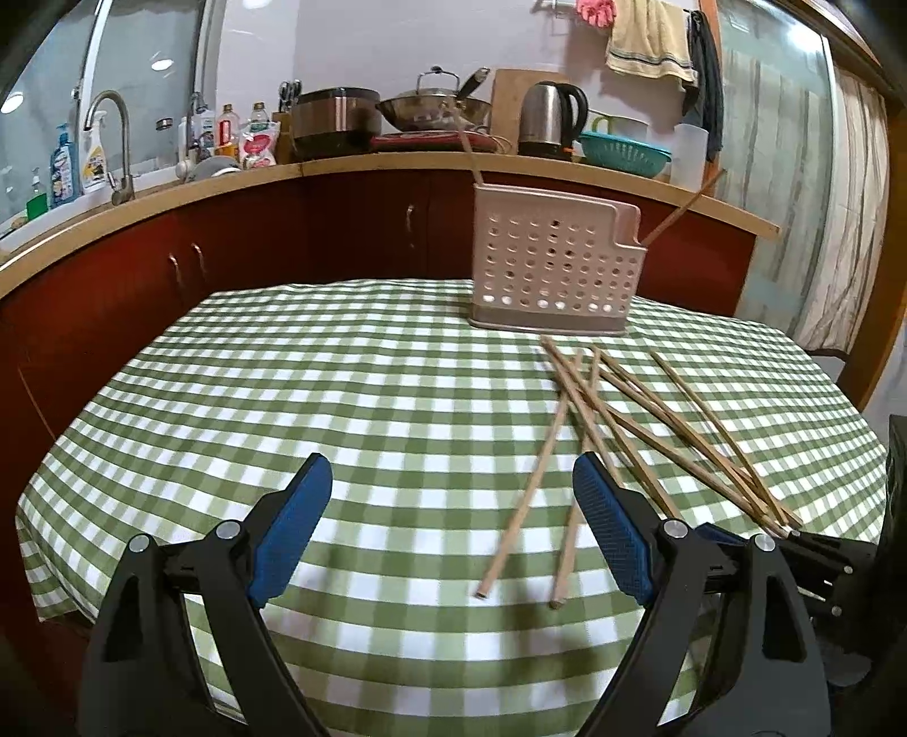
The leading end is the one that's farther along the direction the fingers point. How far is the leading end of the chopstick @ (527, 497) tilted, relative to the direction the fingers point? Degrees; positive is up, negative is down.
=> 18
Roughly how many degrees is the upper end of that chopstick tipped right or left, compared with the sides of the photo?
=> right by 23°
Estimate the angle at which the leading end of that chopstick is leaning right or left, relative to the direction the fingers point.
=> right by 28°
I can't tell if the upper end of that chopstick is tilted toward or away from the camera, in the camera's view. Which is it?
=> away
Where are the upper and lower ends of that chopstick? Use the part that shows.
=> (567, 392) and (479, 597)
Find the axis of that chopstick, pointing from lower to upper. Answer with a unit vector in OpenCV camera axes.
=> x=0.45, y=-0.49, z=0.75
